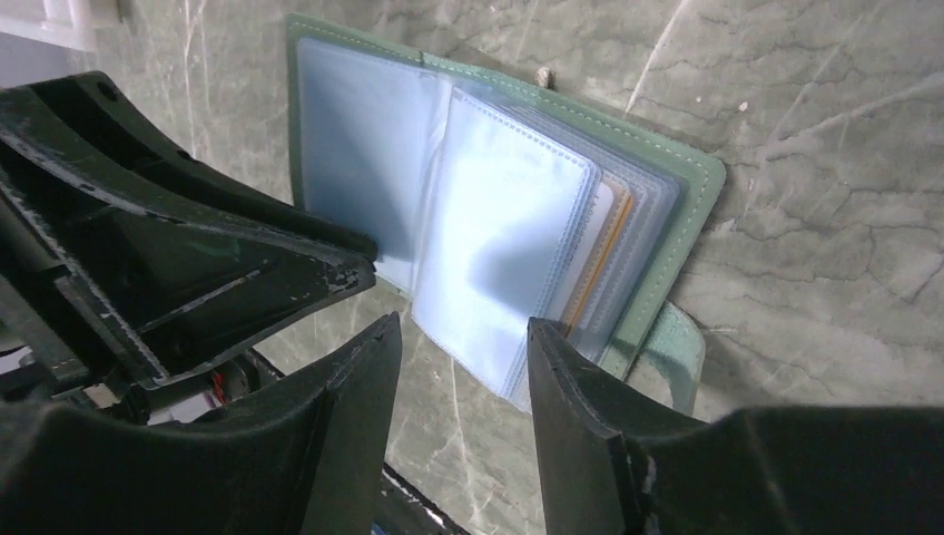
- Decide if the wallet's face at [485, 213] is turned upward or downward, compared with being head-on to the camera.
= Down
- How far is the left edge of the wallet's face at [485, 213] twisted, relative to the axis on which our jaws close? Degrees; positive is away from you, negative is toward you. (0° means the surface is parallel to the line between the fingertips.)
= 40
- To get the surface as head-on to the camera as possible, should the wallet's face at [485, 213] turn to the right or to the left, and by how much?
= Turn it right by 41 deg
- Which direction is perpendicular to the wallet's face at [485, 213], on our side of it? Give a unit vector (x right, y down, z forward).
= x=-0.66, y=0.31, z=-0.68
